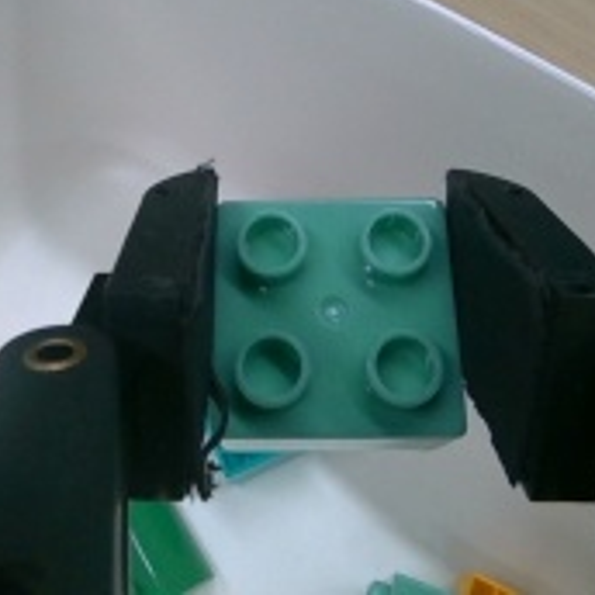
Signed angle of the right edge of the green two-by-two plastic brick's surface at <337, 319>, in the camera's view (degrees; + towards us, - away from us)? -4
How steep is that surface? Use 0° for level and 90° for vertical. 6 degrees
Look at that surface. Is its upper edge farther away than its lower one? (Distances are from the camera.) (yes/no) Yes
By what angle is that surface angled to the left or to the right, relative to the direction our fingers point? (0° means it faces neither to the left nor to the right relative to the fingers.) 2 degrees left
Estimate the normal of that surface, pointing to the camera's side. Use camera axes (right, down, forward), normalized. (0.02, -0.28, -0.96)
